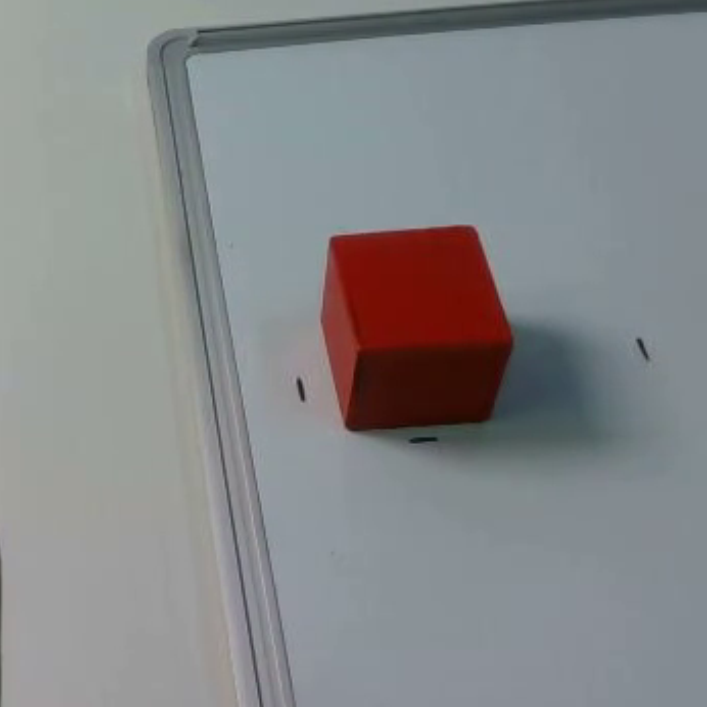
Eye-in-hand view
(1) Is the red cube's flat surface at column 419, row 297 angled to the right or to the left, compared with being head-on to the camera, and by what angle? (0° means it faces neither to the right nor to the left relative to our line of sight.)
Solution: Right by 9°.
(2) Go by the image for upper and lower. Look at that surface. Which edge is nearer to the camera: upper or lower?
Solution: Lower.
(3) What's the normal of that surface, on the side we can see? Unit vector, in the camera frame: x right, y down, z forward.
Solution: [0.08, -0.59, -0.81]
